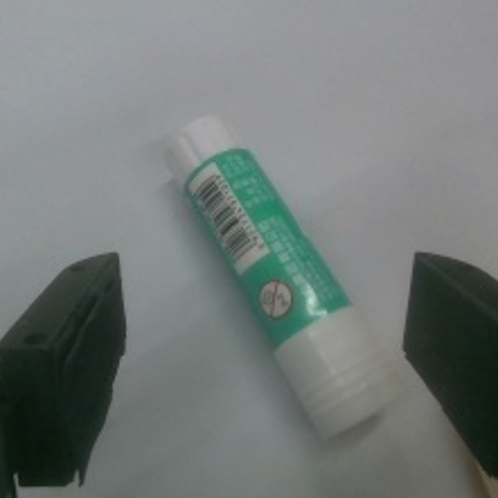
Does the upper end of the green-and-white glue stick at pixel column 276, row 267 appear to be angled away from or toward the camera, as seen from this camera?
away

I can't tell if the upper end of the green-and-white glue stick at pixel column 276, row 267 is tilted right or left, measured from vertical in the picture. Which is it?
left

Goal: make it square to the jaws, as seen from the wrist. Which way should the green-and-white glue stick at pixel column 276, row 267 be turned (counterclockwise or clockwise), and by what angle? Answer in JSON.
{"turn": "clockwise", "degrees": 35}

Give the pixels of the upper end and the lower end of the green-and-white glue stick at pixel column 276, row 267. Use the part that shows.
column 189, row 124 and column 368, row 417

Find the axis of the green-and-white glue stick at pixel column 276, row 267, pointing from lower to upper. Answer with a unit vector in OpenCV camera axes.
(-0.48, -0.80, 0.35)

